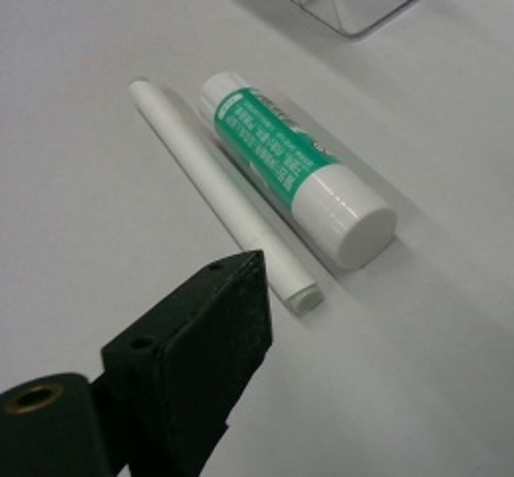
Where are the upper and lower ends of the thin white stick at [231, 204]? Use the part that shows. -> [134, 81] and [313, 307]
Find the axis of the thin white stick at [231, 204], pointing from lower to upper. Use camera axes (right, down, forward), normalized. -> (-0.47, -0.62, 0.63)
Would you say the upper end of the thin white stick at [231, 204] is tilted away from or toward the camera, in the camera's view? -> Away
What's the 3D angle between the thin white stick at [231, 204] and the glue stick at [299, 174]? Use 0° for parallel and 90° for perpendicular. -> 3°
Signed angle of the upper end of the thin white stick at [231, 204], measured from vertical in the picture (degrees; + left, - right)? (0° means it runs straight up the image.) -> 38
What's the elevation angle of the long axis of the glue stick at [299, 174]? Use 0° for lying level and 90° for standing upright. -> 1°
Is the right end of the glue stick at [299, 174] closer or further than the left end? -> Closer
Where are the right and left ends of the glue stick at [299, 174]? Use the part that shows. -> [381, 250] and [204, 85]
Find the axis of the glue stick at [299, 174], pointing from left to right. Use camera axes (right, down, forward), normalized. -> (0.52, 0.60, -0.61)
